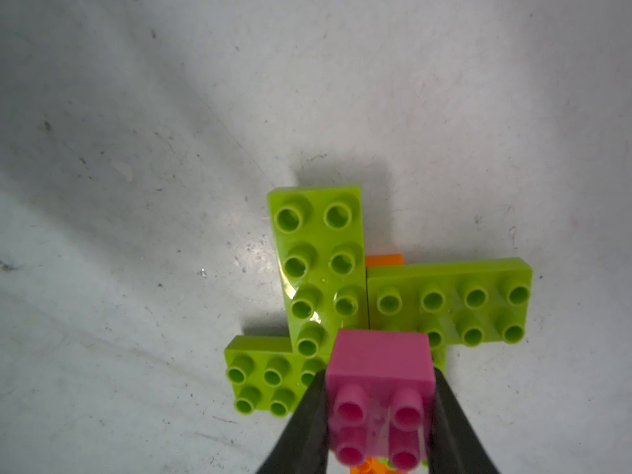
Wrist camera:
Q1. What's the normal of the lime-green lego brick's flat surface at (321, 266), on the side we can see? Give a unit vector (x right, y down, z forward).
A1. x=-0.21, y=0.31, z=-0.93

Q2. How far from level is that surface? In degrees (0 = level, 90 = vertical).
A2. 2 deg

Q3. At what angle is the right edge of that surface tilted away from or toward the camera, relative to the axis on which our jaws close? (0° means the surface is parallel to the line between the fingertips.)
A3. 1 deg away

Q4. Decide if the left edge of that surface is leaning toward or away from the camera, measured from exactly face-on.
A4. away

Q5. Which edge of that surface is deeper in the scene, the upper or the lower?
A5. lower

